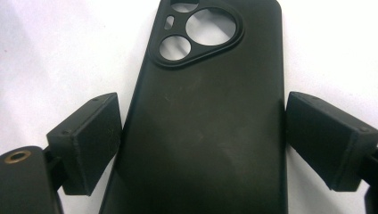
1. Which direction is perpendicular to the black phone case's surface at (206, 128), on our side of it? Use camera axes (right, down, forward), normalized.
[-0.07, -0.39, -0.92]
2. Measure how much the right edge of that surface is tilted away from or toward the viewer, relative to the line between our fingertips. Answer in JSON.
{"direction": "toward", "degrees": 4}
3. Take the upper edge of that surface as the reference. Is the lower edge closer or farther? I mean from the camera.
Closer.
